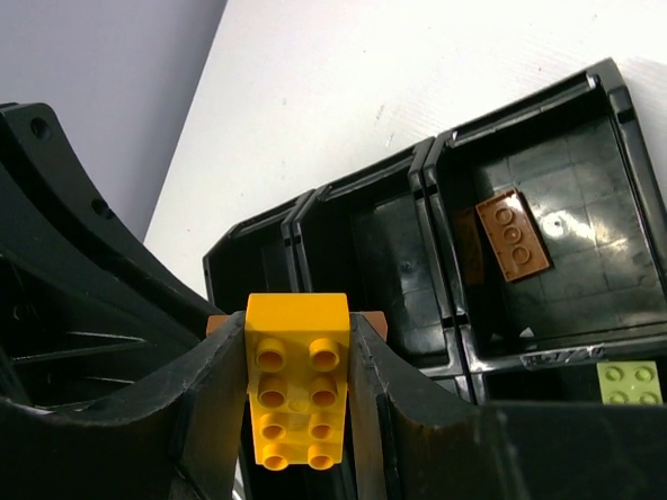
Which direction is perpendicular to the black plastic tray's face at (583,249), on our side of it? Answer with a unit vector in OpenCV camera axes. (-0.57, -0.03, -0.82)
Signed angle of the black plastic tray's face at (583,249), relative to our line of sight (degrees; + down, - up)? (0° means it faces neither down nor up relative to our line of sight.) -2
